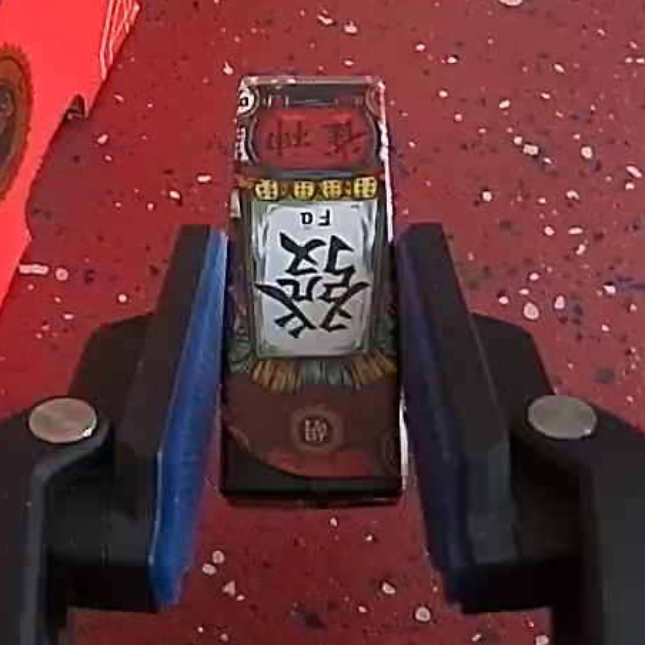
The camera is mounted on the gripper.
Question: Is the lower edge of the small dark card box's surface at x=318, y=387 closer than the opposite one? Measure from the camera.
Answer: yes

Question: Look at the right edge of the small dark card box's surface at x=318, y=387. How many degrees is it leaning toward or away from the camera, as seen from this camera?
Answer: 0°

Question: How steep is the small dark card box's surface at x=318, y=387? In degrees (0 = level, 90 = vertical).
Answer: 11°

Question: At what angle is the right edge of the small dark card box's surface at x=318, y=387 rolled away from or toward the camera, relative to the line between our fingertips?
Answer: 2° toward the camera

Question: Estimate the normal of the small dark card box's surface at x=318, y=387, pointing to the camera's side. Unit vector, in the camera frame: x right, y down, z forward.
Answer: x=0.00, y=-0.26, z=-0.97

